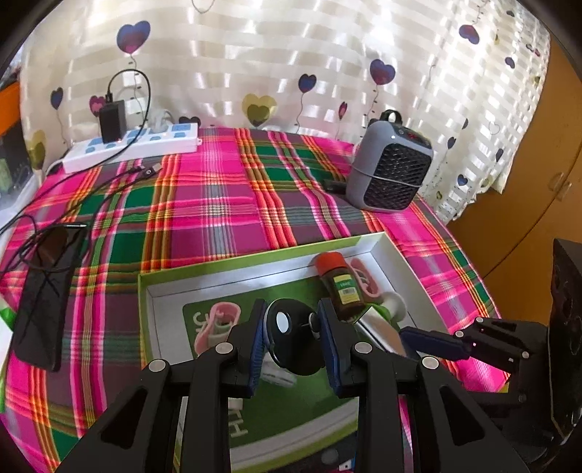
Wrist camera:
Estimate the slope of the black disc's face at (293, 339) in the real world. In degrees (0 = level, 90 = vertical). 25°
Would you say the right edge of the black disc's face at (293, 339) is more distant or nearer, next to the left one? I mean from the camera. more distant
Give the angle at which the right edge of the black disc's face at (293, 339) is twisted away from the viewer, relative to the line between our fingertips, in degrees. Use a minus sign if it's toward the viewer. 35
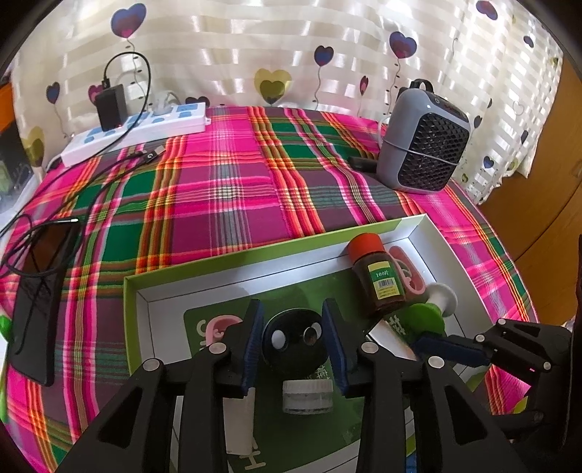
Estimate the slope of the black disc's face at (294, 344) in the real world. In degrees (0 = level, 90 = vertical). 17°
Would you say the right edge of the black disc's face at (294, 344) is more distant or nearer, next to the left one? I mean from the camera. more distant
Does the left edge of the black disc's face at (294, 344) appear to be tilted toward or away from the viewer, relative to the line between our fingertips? toward
